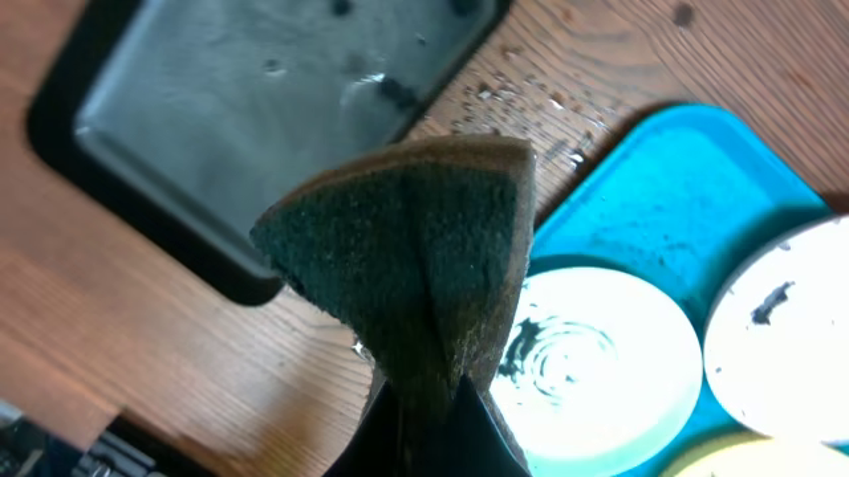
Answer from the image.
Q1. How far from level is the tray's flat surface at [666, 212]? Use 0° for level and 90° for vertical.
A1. 0°

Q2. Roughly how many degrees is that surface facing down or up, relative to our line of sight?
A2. 16° down

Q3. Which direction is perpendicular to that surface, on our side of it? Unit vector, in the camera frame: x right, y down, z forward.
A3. [-0.05, 0.30, -0.95]

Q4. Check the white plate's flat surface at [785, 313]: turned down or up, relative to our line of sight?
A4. down

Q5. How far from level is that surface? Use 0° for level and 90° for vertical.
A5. 4°

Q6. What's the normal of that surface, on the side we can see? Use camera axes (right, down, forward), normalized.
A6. [-0.07, 0.37, -0.93]

